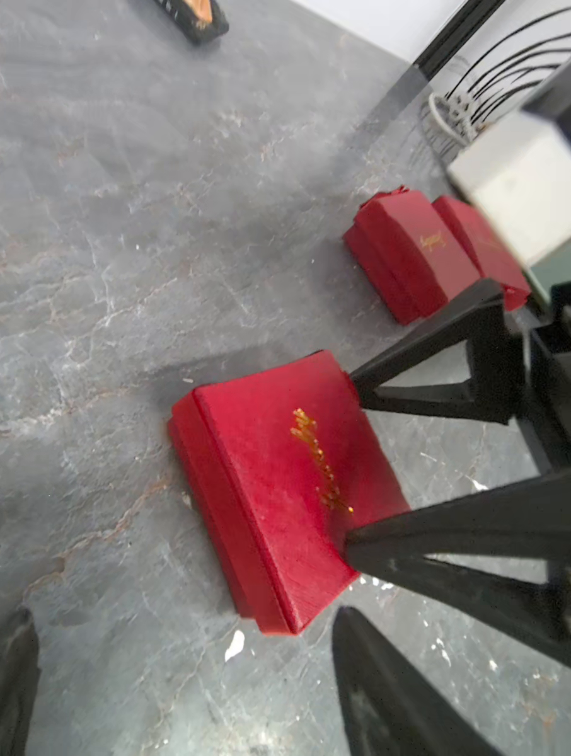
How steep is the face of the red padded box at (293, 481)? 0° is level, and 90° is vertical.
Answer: 1 degree
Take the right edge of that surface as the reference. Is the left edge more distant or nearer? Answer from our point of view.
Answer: Nearer
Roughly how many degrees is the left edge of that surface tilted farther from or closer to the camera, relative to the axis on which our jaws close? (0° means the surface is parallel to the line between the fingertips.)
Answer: Closer by 29 degrees
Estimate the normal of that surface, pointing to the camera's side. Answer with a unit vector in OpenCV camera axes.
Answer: [0.65, -0.42, -0.64]
